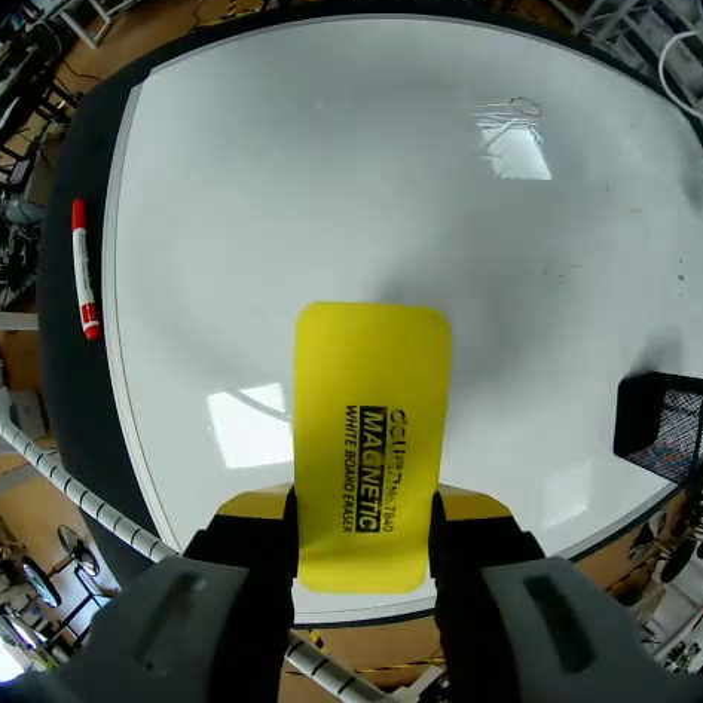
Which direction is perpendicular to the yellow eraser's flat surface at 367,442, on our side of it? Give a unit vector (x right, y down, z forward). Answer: x=0.04, y=-0.04, z=-1.00
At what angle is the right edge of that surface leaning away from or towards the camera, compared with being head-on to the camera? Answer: 5° away
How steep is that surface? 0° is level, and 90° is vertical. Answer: 5°
